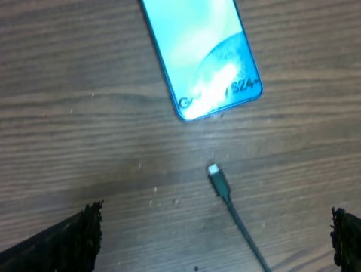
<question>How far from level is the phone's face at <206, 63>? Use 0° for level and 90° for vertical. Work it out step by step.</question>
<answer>Normal (right, down, forward): x=0.03, y=-0.04, z=-1.00
Up: x=0.06, y=-0.04, z=-1.00
Result: 2°</answer>
